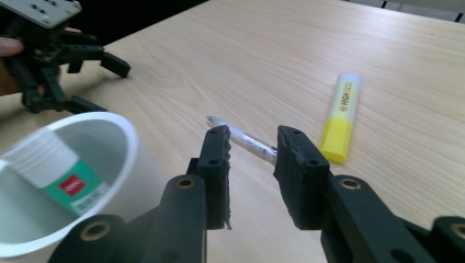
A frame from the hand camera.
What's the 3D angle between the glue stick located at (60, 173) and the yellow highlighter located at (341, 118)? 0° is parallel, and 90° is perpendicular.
85 deg

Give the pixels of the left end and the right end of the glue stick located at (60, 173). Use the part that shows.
(20, 140) and (94, 203)

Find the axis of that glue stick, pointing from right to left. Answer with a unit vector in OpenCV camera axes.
[-0.54, -0.76, -0.37]

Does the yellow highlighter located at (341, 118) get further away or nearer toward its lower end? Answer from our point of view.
nearer

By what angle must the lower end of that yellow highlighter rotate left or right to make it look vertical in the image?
turn it right by 13 deg

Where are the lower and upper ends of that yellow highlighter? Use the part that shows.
(331, 160) and (351, 73)

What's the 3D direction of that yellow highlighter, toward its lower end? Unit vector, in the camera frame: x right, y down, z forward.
[-0.42, 0.71, -0.57]

